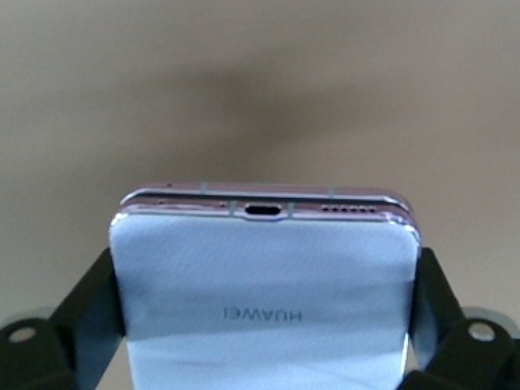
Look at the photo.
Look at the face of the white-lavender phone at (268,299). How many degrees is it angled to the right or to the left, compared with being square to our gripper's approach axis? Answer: 2° left
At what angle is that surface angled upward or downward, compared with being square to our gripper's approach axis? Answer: 14° down
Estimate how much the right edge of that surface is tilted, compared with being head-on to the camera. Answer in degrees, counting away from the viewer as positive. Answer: -6
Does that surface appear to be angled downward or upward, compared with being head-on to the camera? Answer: down
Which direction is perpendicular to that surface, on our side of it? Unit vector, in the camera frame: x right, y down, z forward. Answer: x=-0.10, y=0.54, z=-0.84
